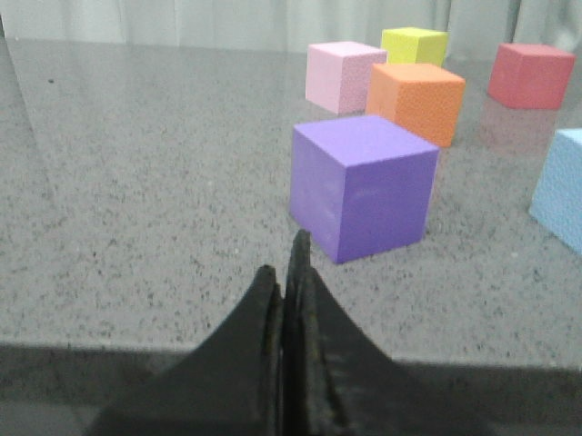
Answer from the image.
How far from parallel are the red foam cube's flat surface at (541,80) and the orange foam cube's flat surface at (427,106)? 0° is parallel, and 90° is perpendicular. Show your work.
Normal (right, down, forward): x=0.02, y=0.52, z=-0.85
Other normal: x=0.22, y=0.52, z=-0.82
Result: 12 degrees

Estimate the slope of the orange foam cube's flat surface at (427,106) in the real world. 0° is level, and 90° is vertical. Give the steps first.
Normal (right, down, forward): x=0.22, y=0.52, z=-0.82
Up: x=0.04, y=-0.85, z=-0.52
Result: 90 degrees

